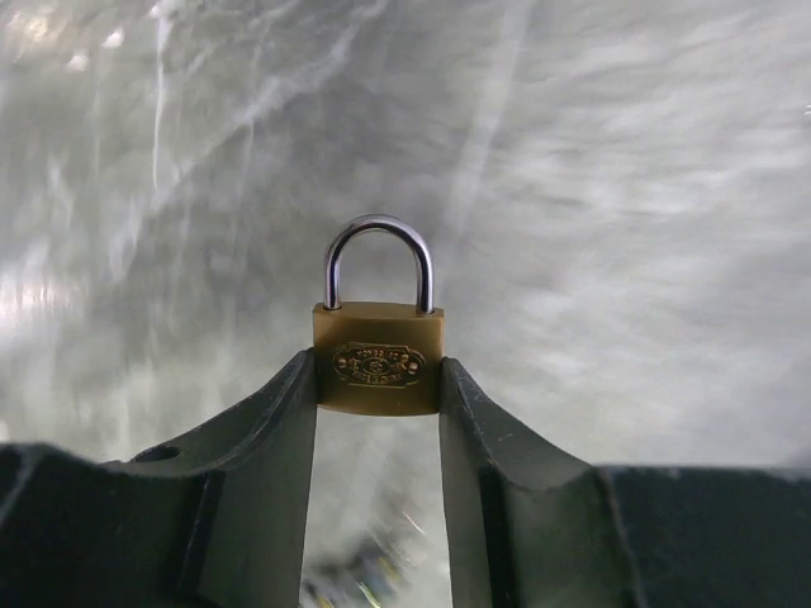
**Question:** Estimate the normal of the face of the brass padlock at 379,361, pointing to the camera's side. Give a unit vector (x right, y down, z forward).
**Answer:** [0.00, 0.33, -0.94]

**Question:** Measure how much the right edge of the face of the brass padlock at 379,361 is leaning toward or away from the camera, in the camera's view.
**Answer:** 3 degrees toward

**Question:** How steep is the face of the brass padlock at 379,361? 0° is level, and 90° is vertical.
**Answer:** 24 degrees

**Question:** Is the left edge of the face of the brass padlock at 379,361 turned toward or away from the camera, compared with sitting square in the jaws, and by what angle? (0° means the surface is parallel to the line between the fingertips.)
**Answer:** 0 degrees

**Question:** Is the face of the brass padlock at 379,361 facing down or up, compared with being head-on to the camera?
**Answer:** down

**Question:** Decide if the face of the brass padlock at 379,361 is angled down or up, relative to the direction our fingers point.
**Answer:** up

